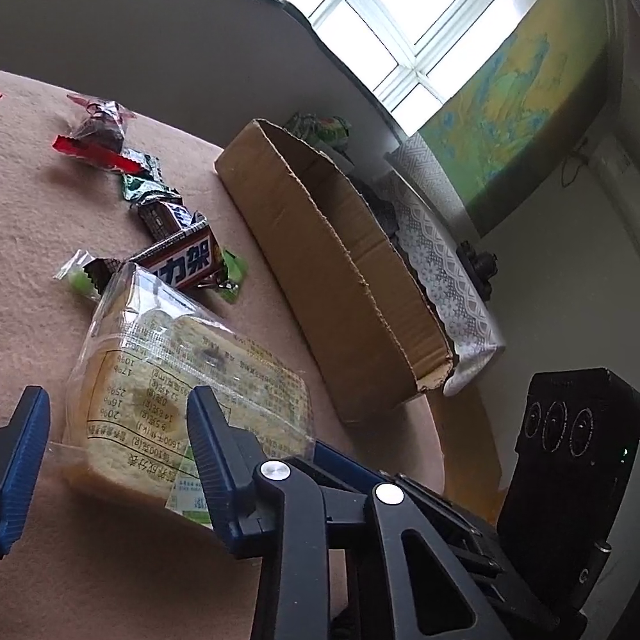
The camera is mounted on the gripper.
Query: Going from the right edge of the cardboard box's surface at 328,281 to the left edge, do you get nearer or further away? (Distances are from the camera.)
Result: Further away
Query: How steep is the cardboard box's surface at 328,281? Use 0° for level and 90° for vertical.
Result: 81 deg
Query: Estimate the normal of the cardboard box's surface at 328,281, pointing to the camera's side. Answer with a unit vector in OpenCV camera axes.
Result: [-0.57, 0.10, -0.82]
